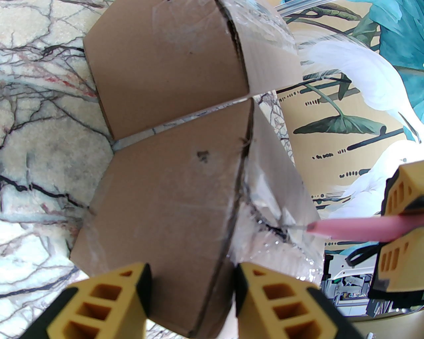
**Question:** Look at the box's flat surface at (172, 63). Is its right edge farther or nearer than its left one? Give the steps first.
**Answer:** Normal (right, down, forward): (-0.52, 0.40, -0.75)
Result: Nearer

